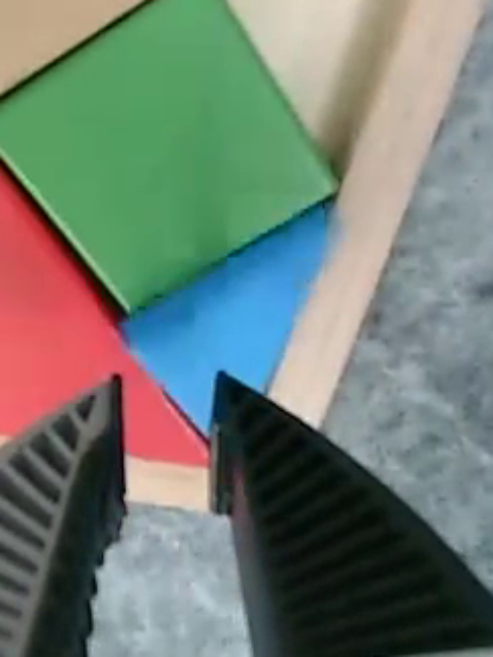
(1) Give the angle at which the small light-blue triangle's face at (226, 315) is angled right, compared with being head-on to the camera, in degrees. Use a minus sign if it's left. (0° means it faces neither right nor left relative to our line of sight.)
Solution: 7
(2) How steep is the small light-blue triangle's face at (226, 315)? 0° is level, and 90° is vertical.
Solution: 2°
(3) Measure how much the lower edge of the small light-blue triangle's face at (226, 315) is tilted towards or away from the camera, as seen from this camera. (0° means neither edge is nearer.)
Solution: 29° away
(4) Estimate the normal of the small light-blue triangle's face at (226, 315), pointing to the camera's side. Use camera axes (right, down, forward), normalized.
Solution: [0.12, 0.50, -0.86]
